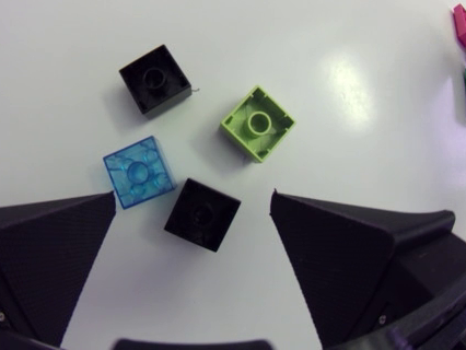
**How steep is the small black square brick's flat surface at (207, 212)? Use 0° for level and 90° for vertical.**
1 degree

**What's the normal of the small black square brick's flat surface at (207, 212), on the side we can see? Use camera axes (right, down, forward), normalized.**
[0.12, 0.01, -0.99]

